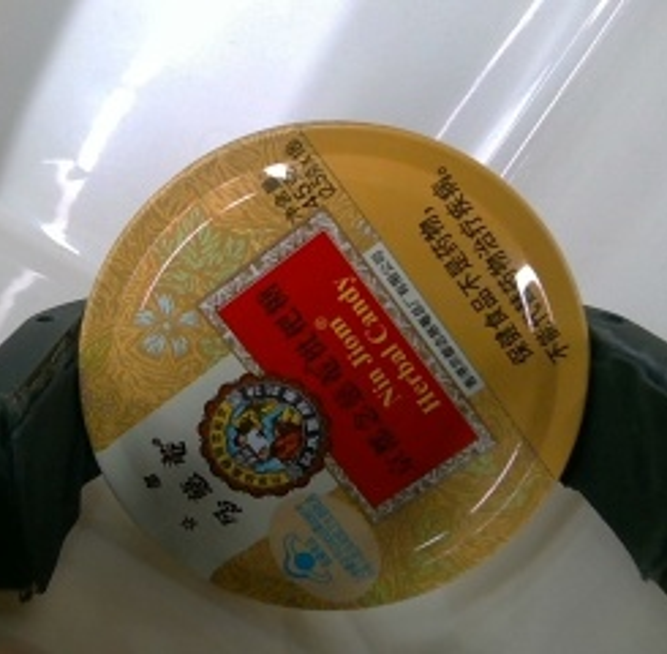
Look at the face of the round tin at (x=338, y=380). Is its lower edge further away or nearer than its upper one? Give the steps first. Normal (right, down, forward): (0.09, 0.22, -0.97)
Result: further away
